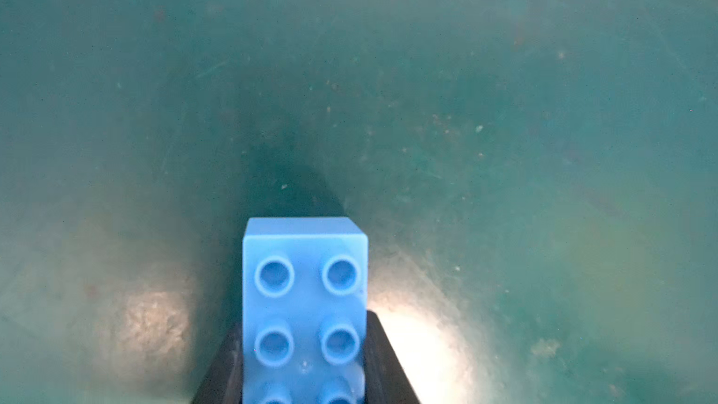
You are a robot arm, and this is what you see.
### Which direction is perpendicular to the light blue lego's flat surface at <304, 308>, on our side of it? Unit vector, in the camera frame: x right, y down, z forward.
[0.26, 0.12, -0.96]

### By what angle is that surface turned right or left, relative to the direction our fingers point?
Right by 3°.

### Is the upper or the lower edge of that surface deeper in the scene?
Lower.

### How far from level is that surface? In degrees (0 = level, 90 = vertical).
5°.

